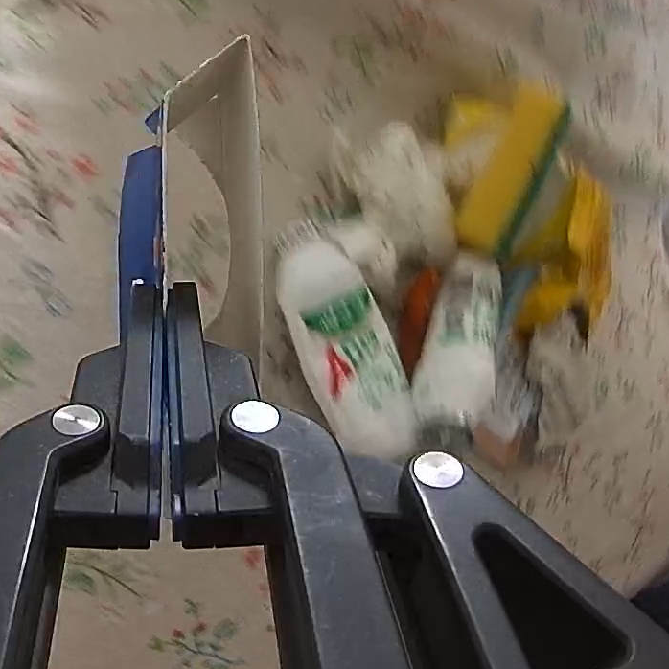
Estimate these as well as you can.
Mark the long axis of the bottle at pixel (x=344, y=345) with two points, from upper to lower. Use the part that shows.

(x=291, y=228) and (x=395, y=462)

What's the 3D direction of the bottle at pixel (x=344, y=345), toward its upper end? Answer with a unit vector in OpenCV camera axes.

x=-0.42, y=-0.91, z=0.00

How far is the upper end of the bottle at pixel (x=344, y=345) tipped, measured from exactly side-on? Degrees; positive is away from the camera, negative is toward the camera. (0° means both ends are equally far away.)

-1

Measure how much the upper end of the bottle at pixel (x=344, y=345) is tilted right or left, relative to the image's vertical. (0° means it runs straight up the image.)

24° left.

